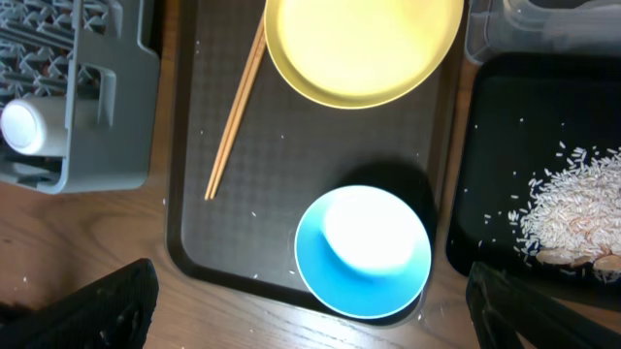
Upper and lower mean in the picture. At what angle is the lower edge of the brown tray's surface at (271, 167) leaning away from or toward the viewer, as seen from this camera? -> Away from the viewer by 3 deg.
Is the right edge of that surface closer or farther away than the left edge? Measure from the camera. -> Closer.
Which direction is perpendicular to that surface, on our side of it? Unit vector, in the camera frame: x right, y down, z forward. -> x=-0.28, y=0.06, z=-0.96
